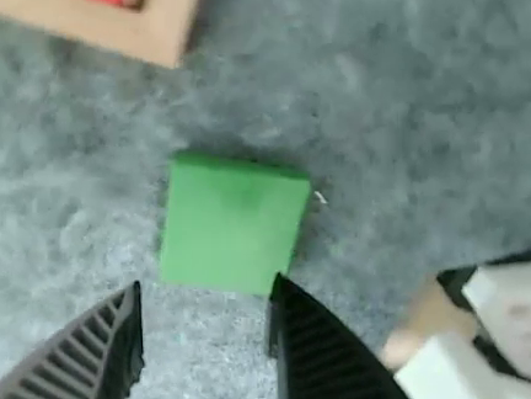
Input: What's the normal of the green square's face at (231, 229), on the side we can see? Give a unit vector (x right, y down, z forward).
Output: (0.10, 0.41, -0.90)
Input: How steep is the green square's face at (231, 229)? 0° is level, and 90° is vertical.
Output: 3 degrees
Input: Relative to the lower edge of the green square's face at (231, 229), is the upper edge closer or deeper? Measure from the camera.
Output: closer
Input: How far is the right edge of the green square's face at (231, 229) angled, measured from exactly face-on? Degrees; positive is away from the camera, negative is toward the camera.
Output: 3
